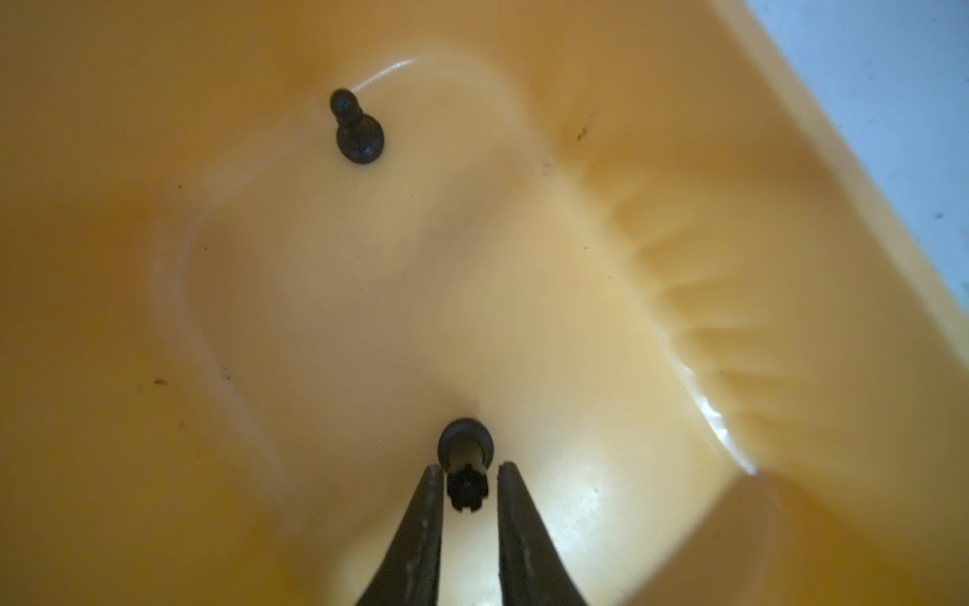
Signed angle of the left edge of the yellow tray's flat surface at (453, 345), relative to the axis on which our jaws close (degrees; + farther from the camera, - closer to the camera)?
-3
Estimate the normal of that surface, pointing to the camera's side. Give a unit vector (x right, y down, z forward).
x=0.10, y=-0.05, z=-0.99
